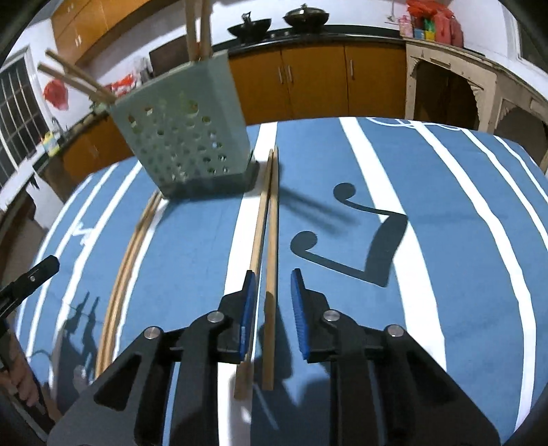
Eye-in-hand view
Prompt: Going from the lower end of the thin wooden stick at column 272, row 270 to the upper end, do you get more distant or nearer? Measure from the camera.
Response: More distant.

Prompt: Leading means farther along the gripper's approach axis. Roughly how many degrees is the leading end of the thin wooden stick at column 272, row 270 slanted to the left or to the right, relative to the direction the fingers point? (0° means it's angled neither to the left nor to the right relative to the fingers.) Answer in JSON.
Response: {"direction": "right", "degrees": 2}

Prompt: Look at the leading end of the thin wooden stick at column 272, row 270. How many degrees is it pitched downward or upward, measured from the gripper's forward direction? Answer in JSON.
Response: {"direction": "up", "degrees": 36}

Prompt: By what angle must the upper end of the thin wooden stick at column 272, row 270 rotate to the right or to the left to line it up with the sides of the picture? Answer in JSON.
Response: {"turn": "left", "degrees": 2}

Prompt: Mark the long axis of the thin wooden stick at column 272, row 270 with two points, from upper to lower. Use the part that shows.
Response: column 276, row 147 and column 268, row 390

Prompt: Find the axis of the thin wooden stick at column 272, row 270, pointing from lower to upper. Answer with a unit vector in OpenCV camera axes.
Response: [0.02, -0.78, 0.63]

